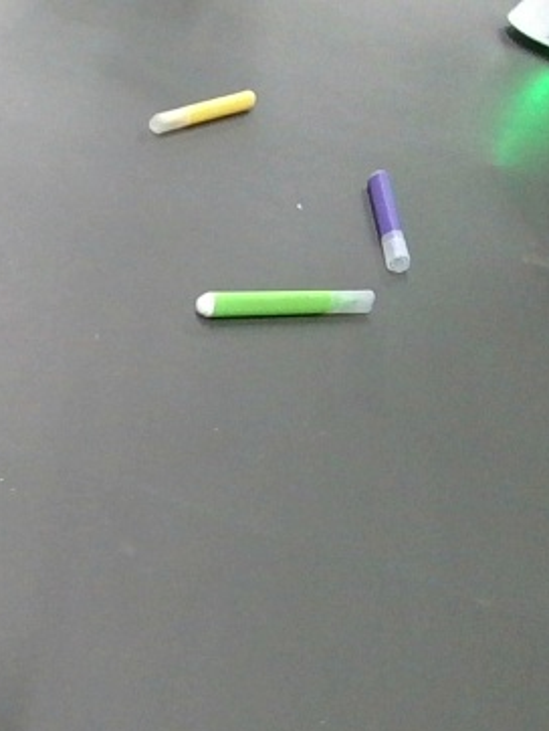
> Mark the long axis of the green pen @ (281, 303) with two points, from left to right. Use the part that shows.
(197, 305) and (373, 301)
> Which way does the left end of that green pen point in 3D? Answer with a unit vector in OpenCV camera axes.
[-0.79, 0.01, -0.61]
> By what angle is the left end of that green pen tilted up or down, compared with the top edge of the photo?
down by 1°
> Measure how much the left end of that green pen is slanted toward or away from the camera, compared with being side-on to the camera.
toward by 38°
